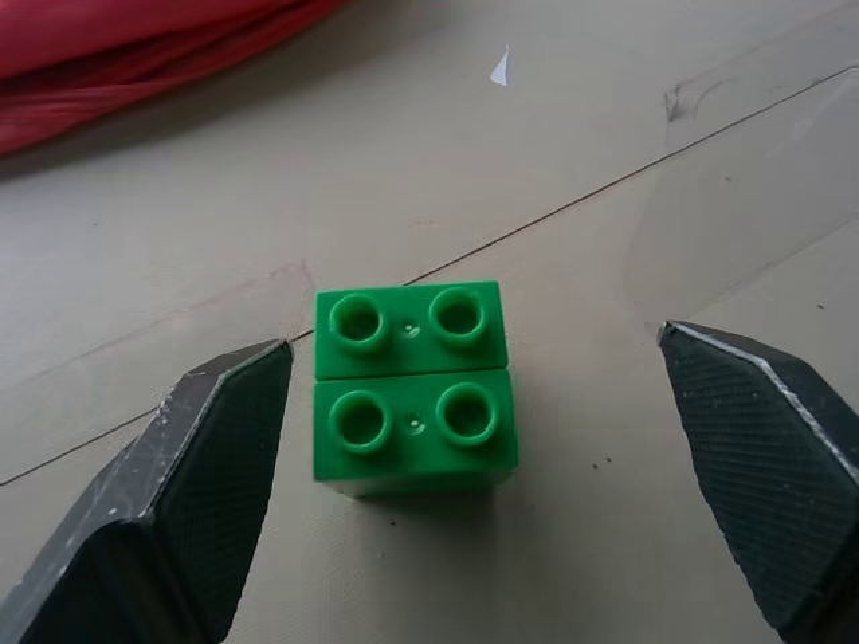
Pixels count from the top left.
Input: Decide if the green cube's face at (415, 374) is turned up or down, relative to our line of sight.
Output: Up
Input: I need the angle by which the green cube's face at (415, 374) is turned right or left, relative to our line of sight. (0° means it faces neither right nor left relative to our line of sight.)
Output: 0°
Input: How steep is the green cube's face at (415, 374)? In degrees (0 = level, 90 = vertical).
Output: 2°
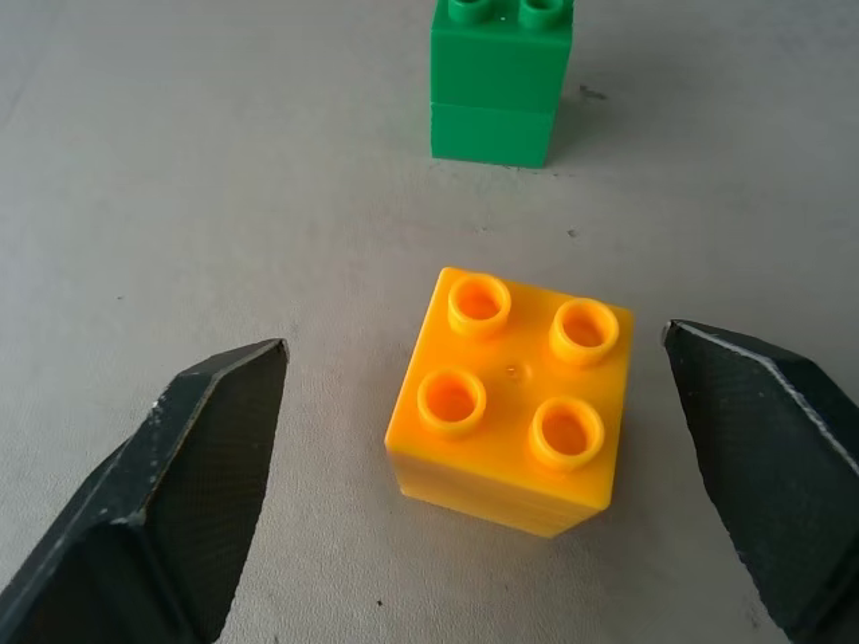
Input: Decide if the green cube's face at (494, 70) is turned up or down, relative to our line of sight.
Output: Down
